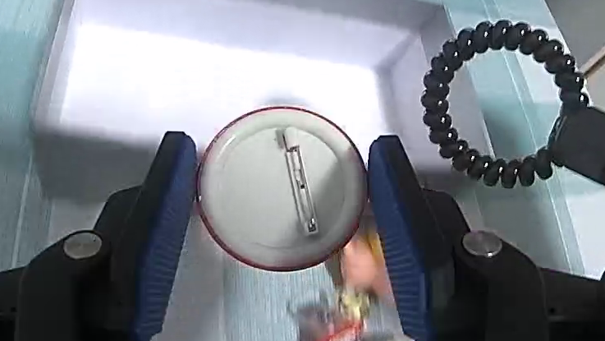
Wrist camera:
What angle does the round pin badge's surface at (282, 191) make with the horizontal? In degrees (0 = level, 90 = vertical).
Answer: 21°.
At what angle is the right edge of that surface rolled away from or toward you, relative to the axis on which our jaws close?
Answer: Toward by 2°.
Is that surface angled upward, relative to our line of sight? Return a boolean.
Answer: True
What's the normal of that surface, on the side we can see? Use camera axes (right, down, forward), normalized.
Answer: x=0.02, y=-0.25, z=-0.97
